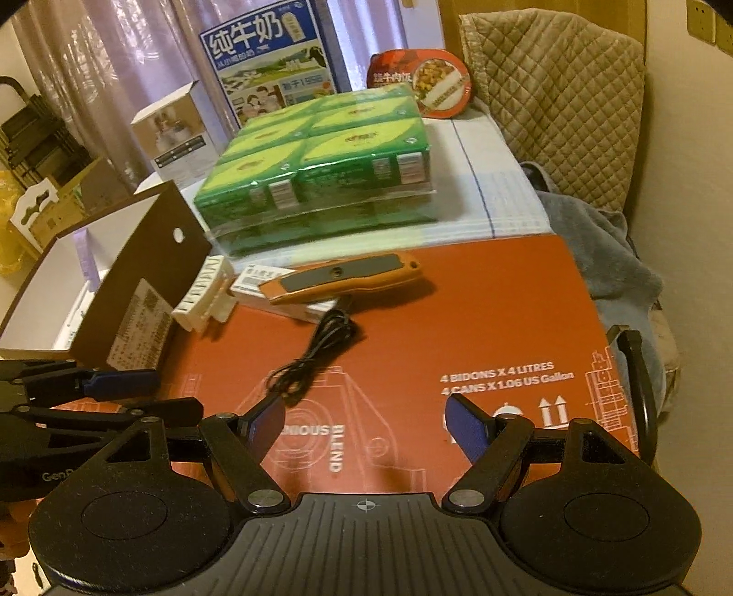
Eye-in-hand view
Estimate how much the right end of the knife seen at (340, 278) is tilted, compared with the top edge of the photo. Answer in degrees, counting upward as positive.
11
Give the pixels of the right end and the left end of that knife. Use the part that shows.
(420, 264) and (260, 294)
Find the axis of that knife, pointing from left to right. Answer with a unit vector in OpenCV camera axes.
[0.98, -0.18, -0.04]
